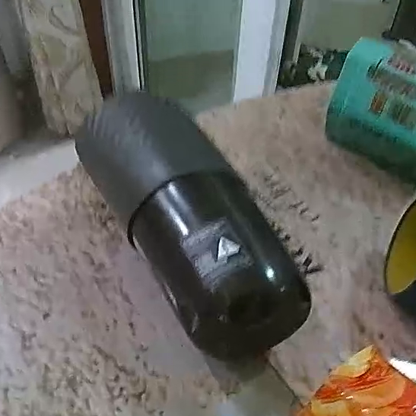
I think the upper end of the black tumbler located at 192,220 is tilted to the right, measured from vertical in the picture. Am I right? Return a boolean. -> False
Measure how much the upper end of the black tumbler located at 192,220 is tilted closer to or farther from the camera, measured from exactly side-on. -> 36° farther from the camera.
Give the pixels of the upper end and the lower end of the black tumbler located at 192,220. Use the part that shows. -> 103,101 and 271,349
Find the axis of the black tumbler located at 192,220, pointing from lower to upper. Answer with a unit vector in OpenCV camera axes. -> [-0.46, -0.71, 0.53]
